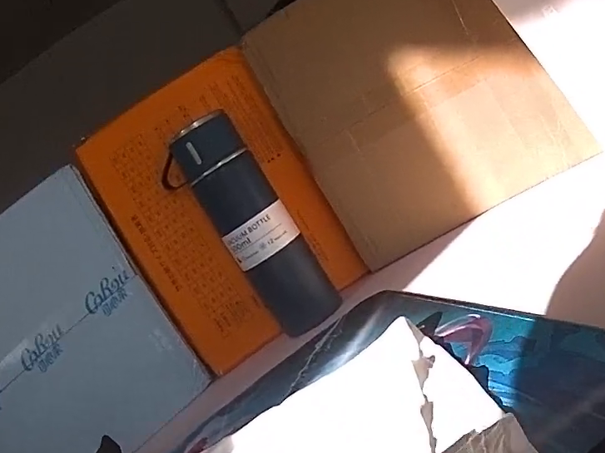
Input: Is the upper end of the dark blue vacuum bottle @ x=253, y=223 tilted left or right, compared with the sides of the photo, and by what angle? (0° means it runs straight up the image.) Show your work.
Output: Ends: upper x=191, y=122; lower x=319, y=323
Result: 33° left
